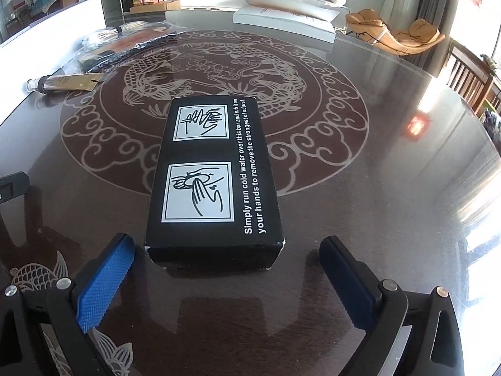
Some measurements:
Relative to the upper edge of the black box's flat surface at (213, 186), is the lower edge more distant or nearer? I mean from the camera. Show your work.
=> Normal (right, down, forward): x=0.10, y=-0.53, z=-0.84
Result: nearer
